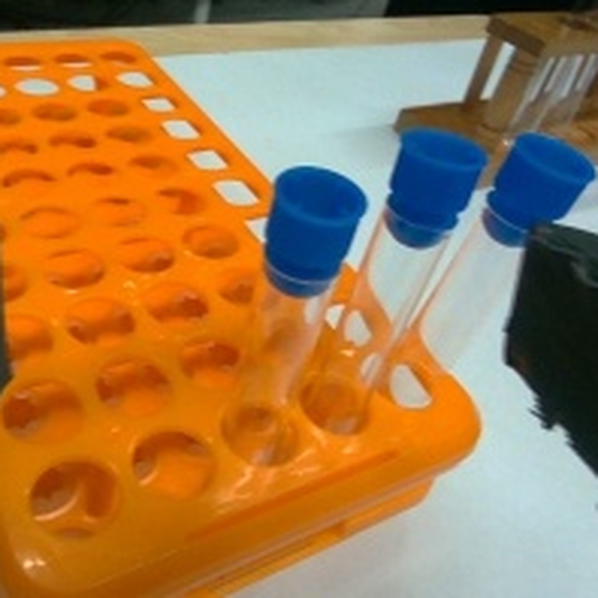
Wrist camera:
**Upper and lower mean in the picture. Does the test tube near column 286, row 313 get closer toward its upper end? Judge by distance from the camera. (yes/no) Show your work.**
Ends: upper column 324, row 169; lower column 247, row 462
Axis, lower to upper (right, down, forward): (0.18, -0.64, -0.74)
Result: Yes.

